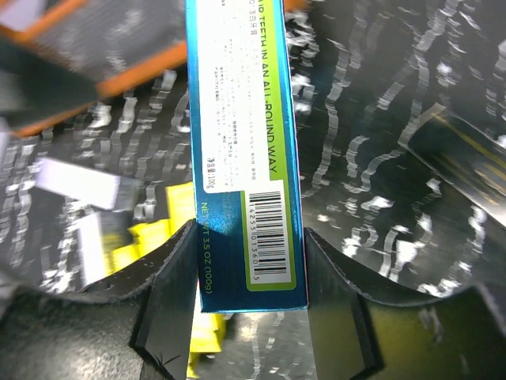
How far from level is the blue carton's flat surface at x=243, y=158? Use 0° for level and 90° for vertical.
15 degrees
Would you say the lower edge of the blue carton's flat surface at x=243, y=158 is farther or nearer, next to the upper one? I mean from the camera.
Nearer
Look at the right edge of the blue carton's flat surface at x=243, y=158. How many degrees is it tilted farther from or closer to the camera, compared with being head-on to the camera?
Closer to the camera by 12 degrees
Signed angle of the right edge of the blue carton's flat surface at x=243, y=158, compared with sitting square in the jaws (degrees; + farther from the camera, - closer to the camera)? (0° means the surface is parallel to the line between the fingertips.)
-10
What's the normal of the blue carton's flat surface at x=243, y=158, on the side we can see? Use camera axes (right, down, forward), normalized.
x=-0.18, y=-0.14, z=-0.97
